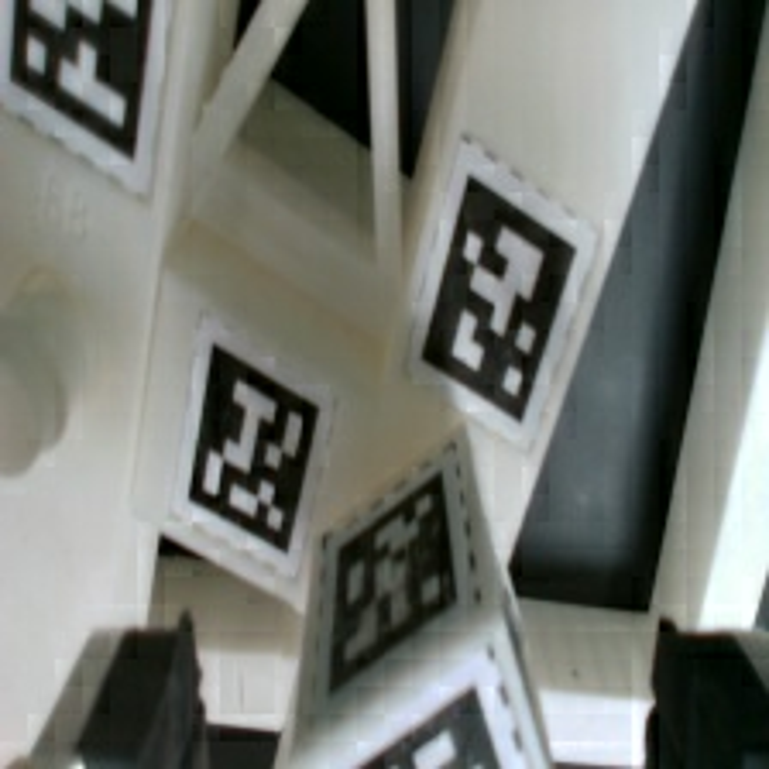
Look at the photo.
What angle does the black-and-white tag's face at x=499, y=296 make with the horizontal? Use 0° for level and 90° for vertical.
2 deg
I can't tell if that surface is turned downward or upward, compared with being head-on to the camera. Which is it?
down
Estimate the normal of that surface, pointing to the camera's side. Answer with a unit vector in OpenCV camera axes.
(-0.03, 0.42, -0.90)
